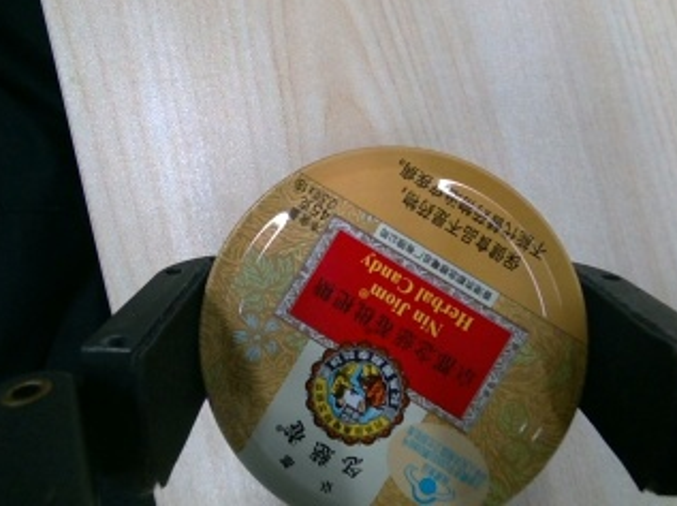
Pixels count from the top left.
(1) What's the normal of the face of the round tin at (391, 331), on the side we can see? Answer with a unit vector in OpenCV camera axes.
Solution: (-0.05, -0.01, -1.00)
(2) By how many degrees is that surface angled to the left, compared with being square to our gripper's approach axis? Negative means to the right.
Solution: 3
